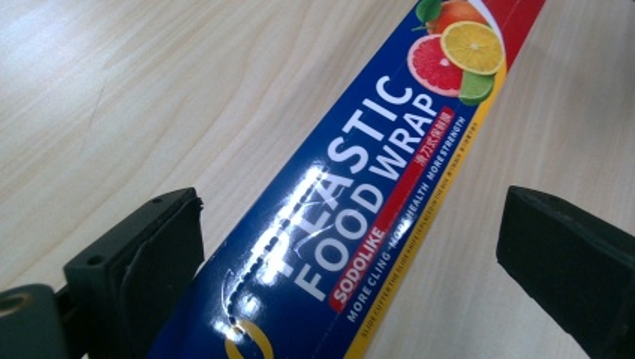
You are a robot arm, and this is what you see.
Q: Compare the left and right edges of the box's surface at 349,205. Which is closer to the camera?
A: The left edge
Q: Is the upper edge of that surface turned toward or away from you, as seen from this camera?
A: Away from me
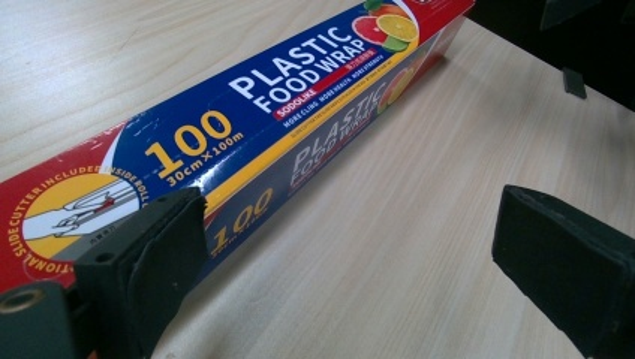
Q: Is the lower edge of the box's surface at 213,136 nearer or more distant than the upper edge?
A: Nearer
